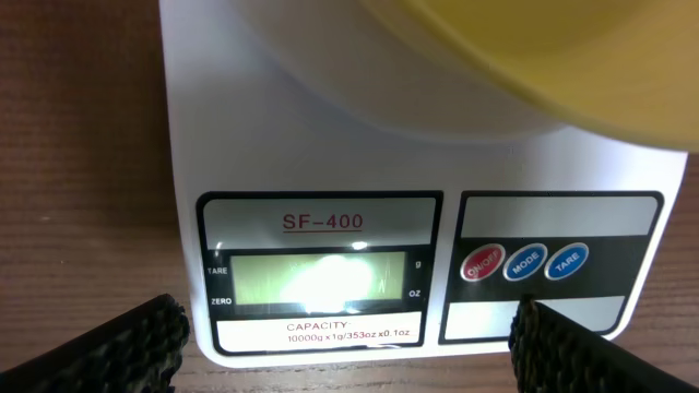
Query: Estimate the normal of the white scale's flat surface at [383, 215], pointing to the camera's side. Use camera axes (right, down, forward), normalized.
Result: [0.11, 0.31, -0.94]
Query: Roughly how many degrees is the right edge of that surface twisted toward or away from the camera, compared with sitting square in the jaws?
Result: 7 degrees away from the camera
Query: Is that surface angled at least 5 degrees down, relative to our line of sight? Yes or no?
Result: yes
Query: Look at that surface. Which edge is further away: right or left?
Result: the right edge
